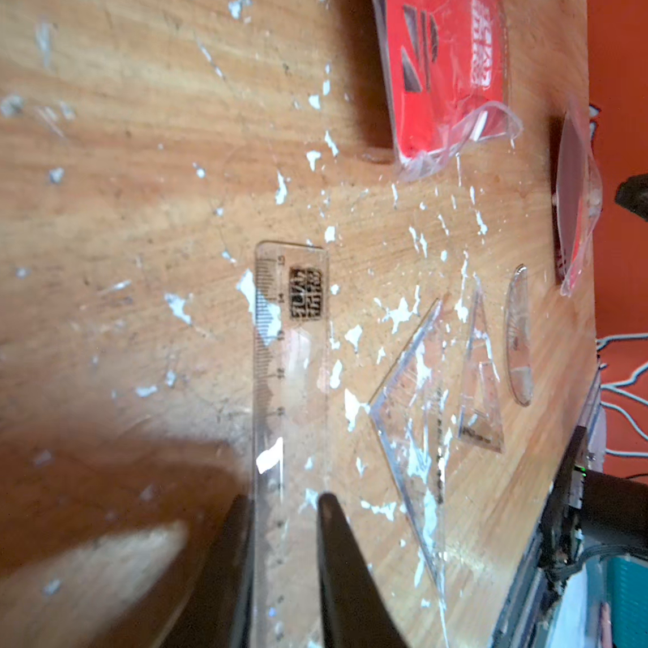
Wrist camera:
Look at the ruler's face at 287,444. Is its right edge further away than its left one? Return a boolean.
true

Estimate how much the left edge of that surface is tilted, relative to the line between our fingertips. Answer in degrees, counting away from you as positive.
-44

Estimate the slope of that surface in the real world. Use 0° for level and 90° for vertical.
0 degrees

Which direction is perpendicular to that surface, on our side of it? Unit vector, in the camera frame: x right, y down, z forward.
(0.77, 0.05, -0.64)

